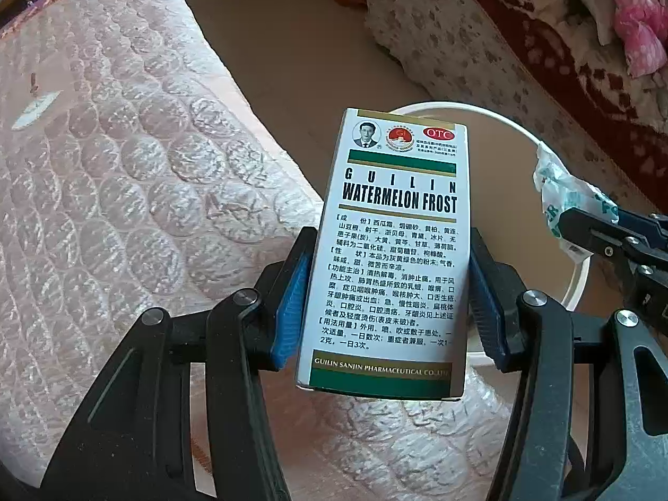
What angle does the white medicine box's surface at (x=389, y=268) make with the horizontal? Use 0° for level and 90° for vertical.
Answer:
5 deg.
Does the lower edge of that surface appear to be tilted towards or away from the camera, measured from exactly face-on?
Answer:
Towards the camera.
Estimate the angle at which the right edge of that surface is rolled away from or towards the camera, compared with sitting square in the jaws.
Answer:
6 deg away from the camera.
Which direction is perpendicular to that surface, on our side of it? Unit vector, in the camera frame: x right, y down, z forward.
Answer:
[-0.04, -0.28, -0.96]
